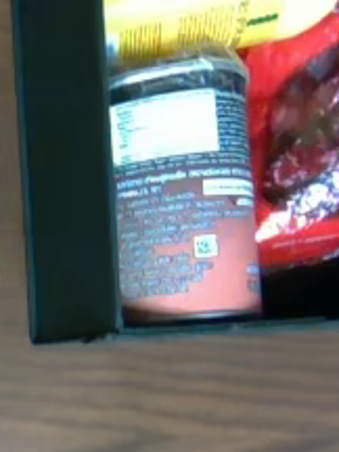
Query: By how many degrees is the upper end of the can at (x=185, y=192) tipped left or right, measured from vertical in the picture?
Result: 3° left
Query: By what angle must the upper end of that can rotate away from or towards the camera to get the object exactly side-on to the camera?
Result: Turn it 11° towards the camera
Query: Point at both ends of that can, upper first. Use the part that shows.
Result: (x=178, y=56) and (x=191, y=320)
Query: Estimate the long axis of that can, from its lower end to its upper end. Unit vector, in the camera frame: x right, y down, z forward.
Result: x=-0.09, y=-0.98, z=0.15
